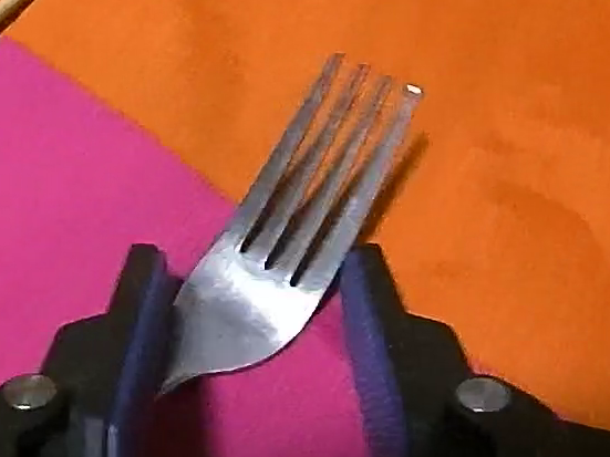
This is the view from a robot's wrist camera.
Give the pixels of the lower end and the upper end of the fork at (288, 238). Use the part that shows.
(180, 402) and (391, 70)
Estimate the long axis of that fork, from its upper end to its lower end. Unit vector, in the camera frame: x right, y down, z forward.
(-0.51, 0.81, -0.28)
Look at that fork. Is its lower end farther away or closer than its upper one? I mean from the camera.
closer
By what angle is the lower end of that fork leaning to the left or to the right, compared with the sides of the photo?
left by 33 degrees
